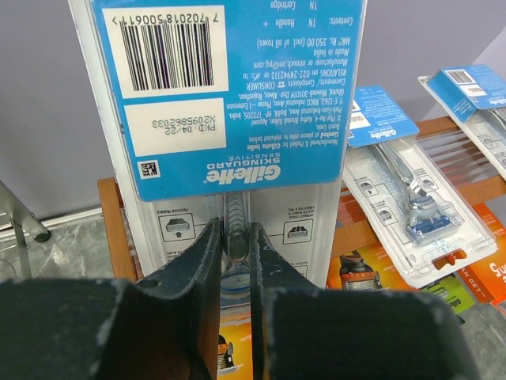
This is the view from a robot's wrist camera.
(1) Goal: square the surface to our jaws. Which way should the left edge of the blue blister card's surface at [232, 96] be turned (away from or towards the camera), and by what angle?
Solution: Turn it 7° away from the camera
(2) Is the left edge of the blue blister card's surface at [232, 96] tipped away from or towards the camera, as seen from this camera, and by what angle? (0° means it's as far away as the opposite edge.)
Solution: 4° towards
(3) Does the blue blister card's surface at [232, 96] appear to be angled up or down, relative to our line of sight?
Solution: Down
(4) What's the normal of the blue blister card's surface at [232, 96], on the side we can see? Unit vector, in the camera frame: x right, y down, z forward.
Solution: (0.12, 0.52, -0.85)
